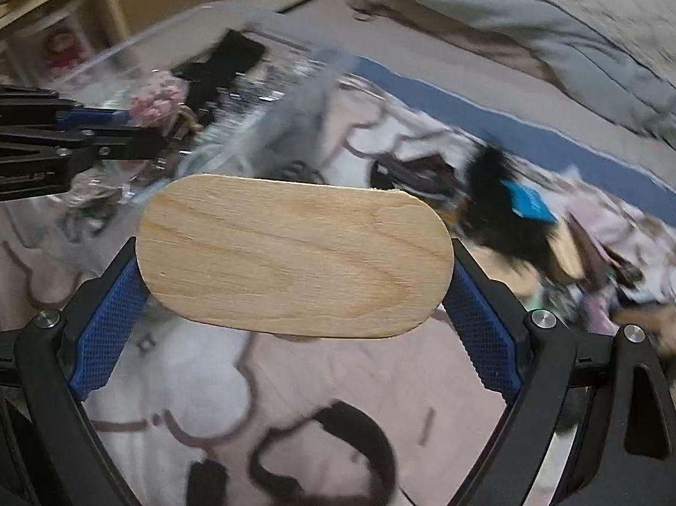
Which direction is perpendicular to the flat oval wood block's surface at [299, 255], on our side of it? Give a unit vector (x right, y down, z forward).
(0.11, 0.09, -0.99)

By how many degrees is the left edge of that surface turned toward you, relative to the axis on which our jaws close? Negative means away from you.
0

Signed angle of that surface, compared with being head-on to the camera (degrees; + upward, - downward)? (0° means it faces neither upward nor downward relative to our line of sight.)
-5

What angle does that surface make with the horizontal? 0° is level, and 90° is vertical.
39°

